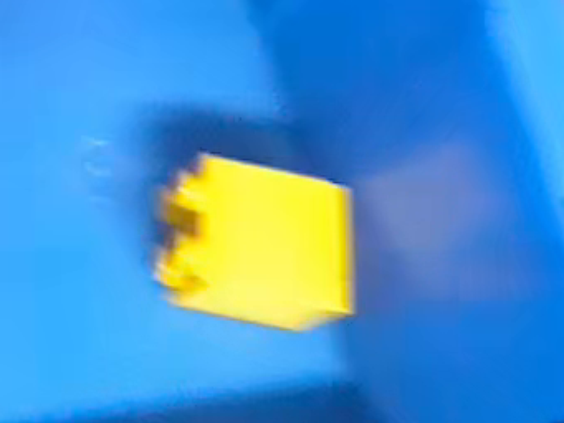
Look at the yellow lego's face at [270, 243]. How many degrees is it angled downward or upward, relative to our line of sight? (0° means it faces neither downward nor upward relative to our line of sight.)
10° up.
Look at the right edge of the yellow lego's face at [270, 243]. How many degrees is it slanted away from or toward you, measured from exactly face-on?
24° away.
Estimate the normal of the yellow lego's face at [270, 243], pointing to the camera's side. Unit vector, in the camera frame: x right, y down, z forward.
[0.41, -0.18, -0.89]
